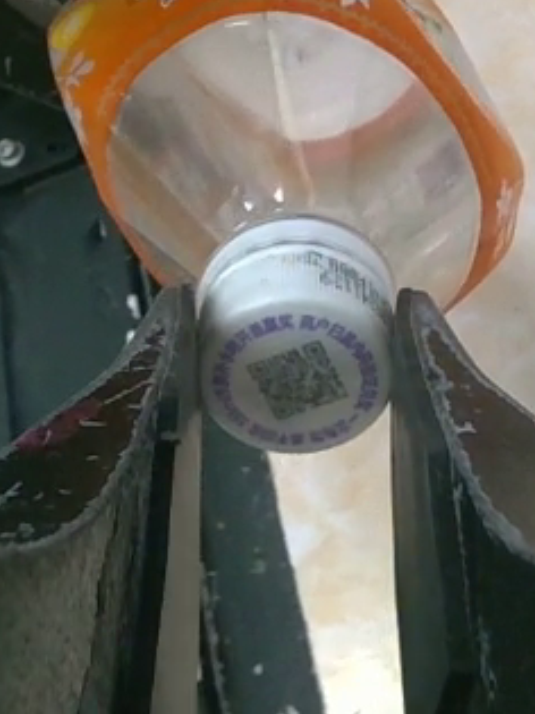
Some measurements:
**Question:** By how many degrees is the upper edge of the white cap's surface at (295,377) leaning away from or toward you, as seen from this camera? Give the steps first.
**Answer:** Normal (right, down, forward): x=-0.01, y=0.62, z=-0.78
Result: toward me by 39 degrees

